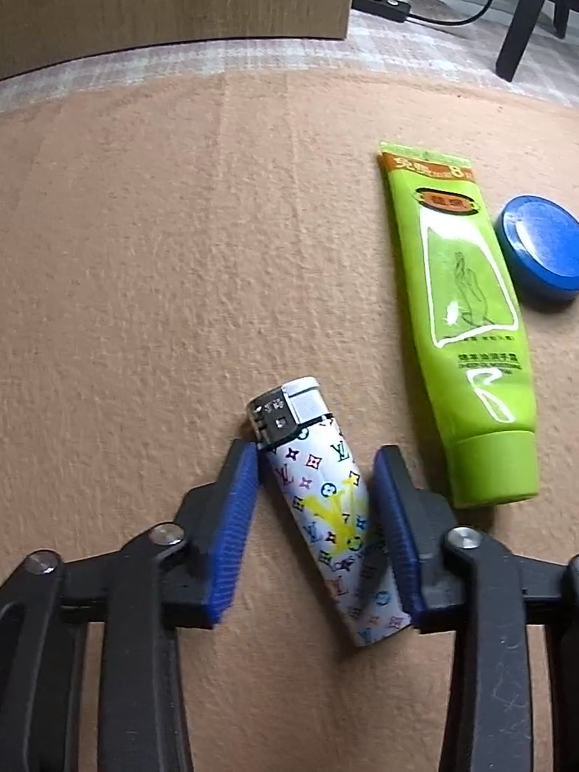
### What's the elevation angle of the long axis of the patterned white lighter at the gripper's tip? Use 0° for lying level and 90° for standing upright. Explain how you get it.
Ends: upper (281, 384); lower (383, 640)
Axis, lower to upper (right, down, forward): (-0.34, -0.92, 0.17)
Up: (0.04, -0.30, -0.95)
Result: 6 degrees

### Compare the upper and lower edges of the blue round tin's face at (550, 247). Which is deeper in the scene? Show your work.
Normal (right, down, forward): (0.01, -0.28, -0.96)
Result: upper

